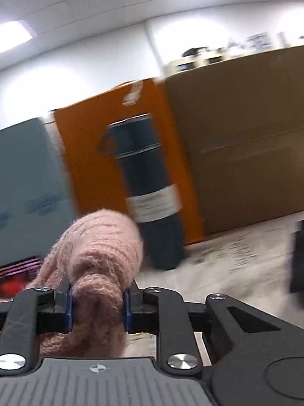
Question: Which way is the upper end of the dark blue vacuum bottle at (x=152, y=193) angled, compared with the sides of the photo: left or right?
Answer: left

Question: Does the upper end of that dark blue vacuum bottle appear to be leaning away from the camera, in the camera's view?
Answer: no

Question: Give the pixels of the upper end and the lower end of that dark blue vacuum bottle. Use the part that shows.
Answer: (x=130, y=117) and (x=171, y=269)

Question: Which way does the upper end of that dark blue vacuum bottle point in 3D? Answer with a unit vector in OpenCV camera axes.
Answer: x=-0.26, y=-0.95, z=-0.17

